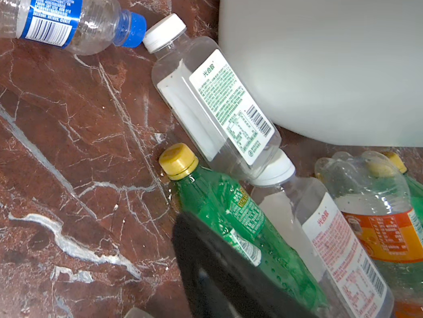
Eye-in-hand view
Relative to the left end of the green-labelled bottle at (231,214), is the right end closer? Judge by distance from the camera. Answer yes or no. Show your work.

Ends: right (328,306); left (165,151)
Axis, left to right (right, down, forward): x=0.65, y=0.63, z=0.41
Result: no

